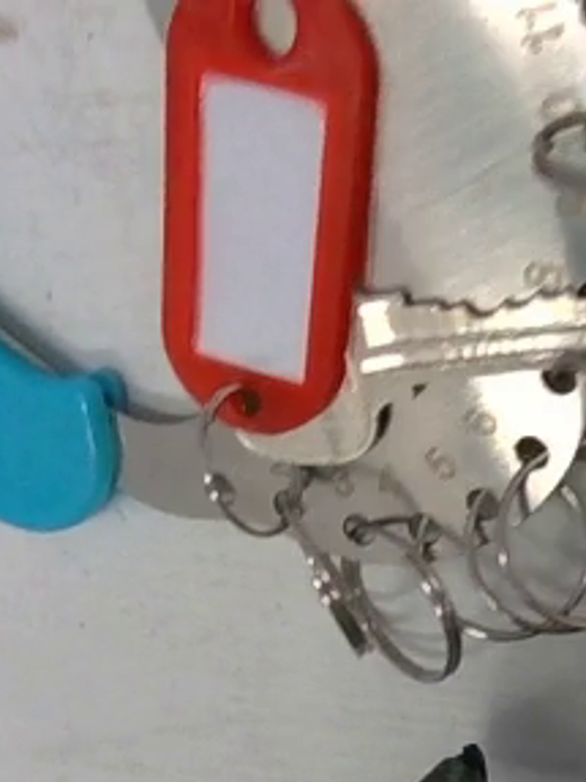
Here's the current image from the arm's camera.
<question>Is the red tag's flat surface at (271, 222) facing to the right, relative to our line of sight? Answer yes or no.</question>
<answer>no</answer>
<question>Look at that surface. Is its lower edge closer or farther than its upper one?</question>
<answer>farther</answer>
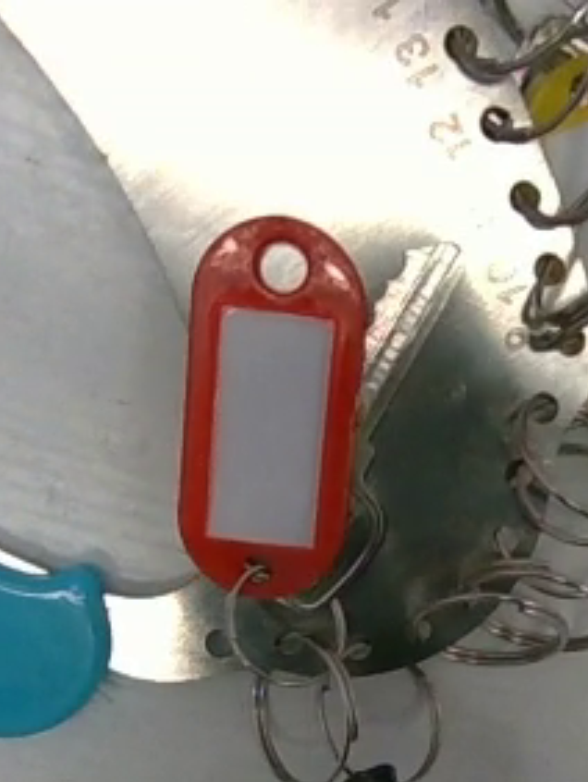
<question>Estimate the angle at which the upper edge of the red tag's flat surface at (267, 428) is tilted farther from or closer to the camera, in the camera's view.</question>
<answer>4° closer</answer>
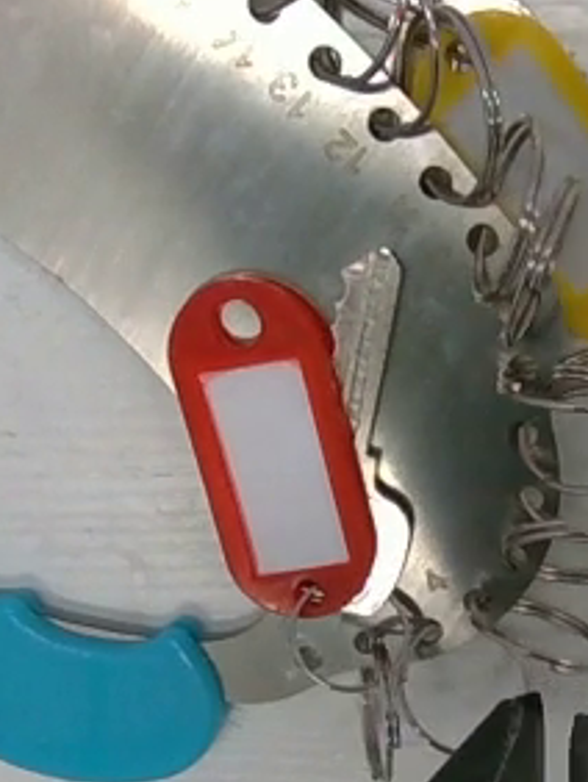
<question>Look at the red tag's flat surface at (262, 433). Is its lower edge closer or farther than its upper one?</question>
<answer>farther</answer>
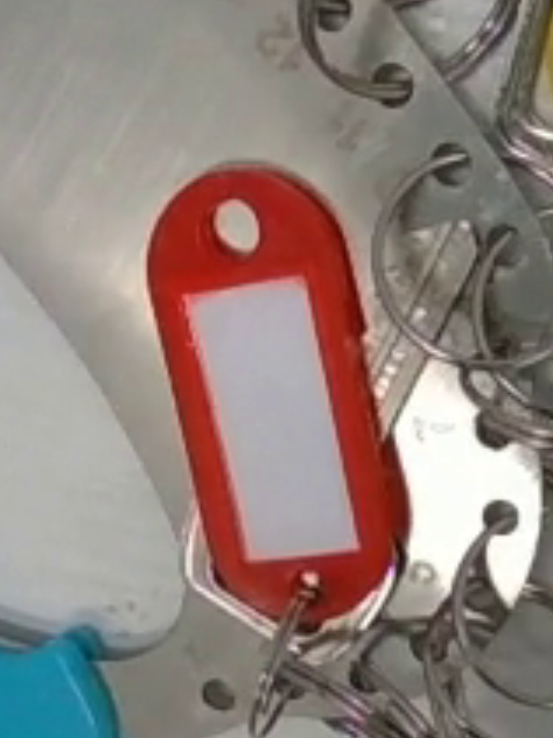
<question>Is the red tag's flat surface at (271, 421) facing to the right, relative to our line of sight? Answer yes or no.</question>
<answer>no</answer>
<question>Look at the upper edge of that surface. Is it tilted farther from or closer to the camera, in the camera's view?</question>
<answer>closer</answer>
